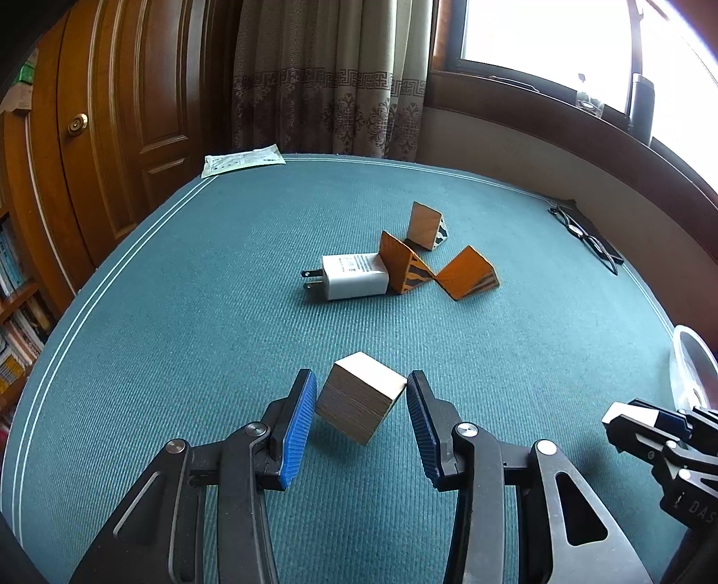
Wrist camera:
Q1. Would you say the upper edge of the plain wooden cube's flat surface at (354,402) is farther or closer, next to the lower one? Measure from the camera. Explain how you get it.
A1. Normal (right, down, forward): [-0.46, 0.15, -0.87]
Result: closer

